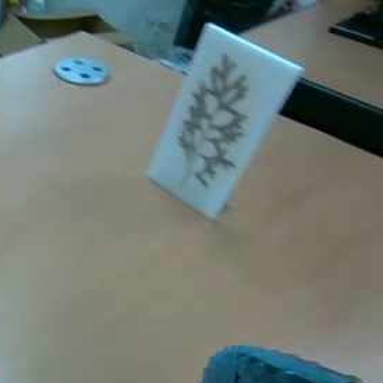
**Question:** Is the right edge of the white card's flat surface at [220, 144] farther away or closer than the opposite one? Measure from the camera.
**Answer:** closer

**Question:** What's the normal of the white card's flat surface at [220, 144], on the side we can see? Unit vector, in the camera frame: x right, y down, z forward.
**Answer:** x=-0.57, y=0.11, z=-0.81

